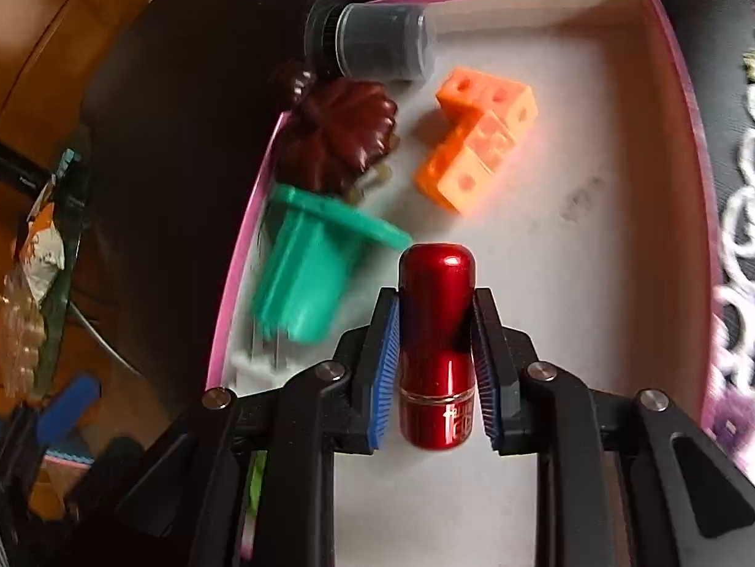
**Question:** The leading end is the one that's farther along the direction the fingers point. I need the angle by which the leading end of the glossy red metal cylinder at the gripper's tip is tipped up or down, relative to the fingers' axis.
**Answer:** up by 68 degrees

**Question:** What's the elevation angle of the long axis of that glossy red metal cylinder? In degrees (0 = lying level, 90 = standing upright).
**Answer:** 15 degrees

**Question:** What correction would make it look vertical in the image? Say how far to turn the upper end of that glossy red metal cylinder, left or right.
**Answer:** turn it left by 1 degree

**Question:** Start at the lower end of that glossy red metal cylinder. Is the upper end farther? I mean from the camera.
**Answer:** no

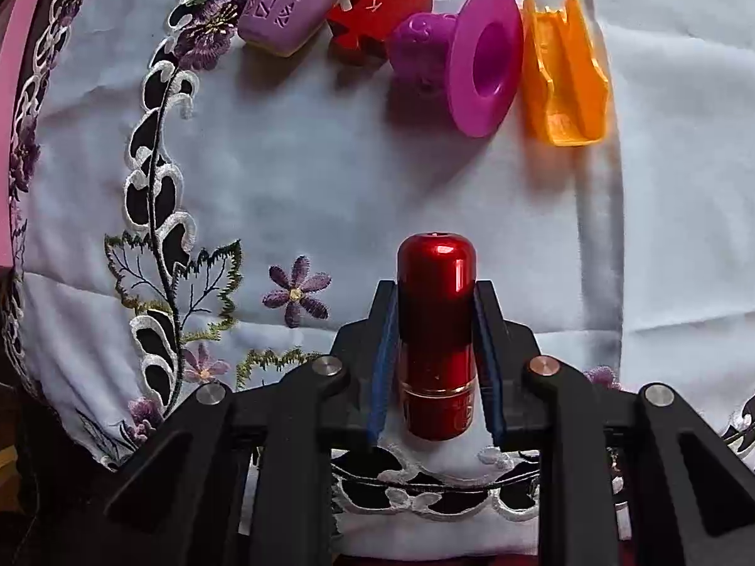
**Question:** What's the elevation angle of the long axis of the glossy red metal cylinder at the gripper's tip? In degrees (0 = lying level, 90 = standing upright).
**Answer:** 12 degrees

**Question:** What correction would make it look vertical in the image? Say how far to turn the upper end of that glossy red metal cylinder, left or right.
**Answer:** turn it left by 1 degree

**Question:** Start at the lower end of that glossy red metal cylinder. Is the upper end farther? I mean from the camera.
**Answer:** no

